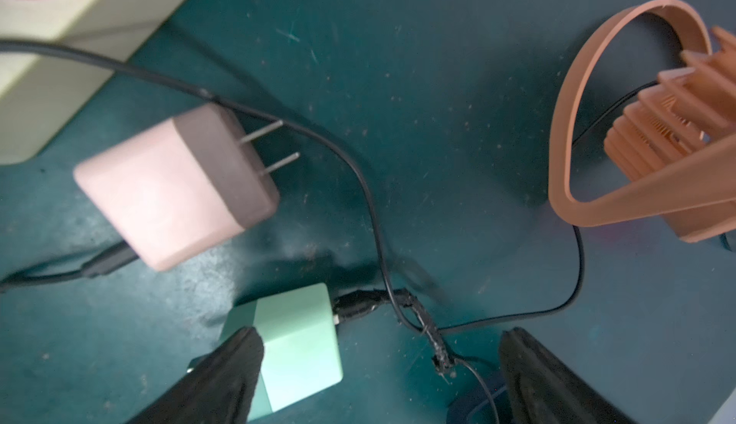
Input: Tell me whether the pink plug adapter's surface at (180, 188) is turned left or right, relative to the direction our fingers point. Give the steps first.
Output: Normal (right, down, forward): x=0.22, y=0.26, z=-0.94
Fingers: x=0.03, y=-0.49, z=0.87
Result: Right.
